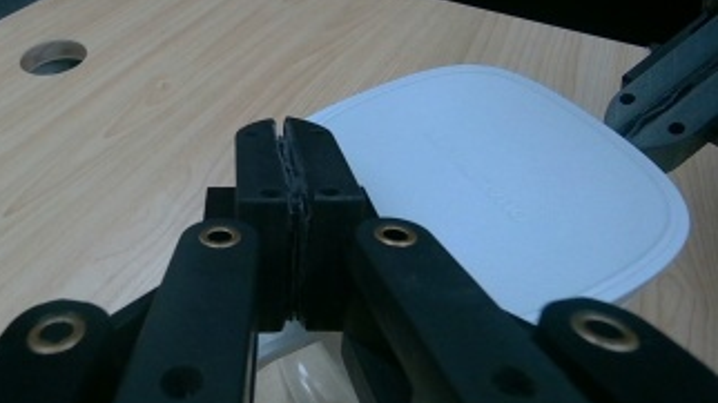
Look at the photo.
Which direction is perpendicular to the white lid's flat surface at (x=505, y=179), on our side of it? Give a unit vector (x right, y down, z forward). [-0.02, -0.54, -0.84]
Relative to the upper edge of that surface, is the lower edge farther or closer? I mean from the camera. Closer
